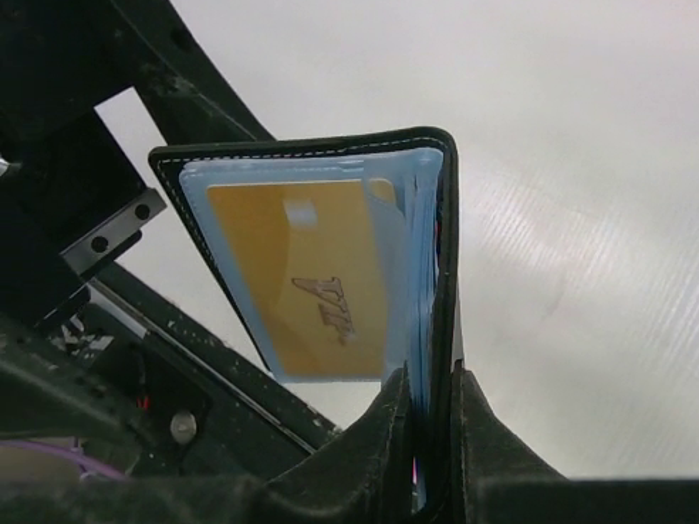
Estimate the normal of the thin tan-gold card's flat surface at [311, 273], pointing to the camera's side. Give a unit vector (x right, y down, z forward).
[-0.21, 0.68, -0.70]
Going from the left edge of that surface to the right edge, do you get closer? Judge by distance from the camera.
Yes
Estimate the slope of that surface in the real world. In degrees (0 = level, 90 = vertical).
55°
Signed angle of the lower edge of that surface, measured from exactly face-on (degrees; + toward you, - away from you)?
-46
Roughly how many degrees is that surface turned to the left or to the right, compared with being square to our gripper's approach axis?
5° to the left
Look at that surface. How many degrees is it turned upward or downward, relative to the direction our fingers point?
2° upward
